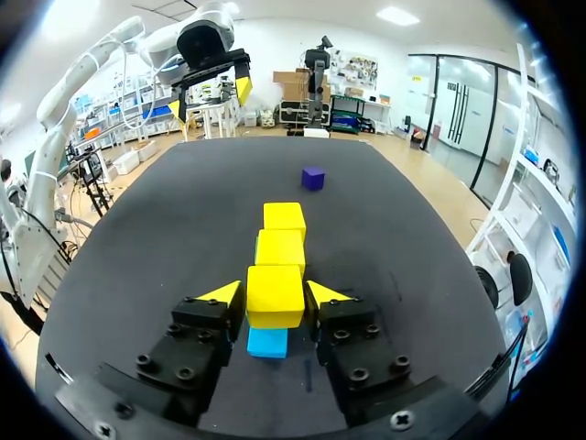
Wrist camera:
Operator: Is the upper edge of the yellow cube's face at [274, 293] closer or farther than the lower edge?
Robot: farther
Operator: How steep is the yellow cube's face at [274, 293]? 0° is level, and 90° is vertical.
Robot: 3 degrees
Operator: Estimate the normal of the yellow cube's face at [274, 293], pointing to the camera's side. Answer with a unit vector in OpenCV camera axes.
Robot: x=0.00, y=-0.75, z=-0.66
